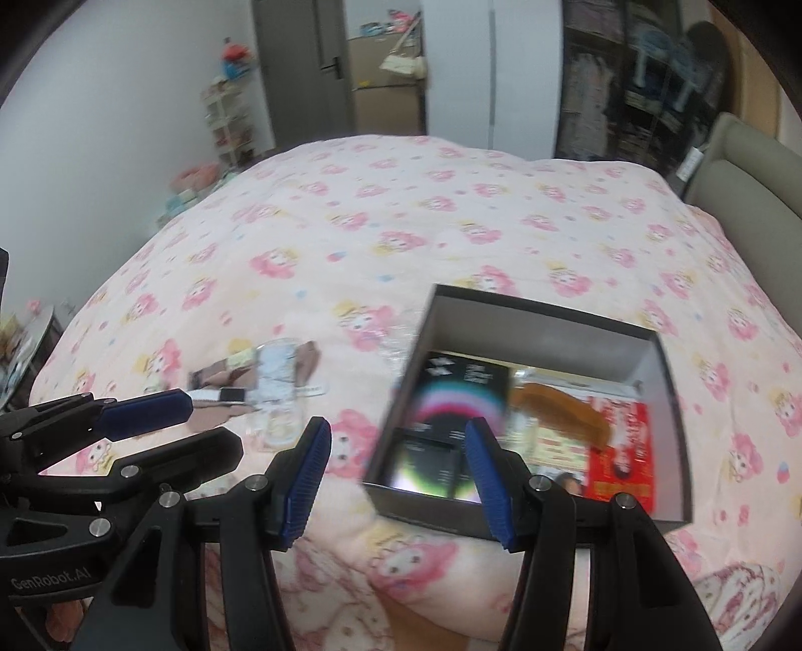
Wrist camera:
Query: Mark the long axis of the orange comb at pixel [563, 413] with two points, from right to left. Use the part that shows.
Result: [611, 439] and [514, 387]
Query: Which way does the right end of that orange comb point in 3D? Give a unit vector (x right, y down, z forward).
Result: [0.78, 0.39, -0.48]
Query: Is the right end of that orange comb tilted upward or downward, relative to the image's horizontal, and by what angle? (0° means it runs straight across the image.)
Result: 28° down.
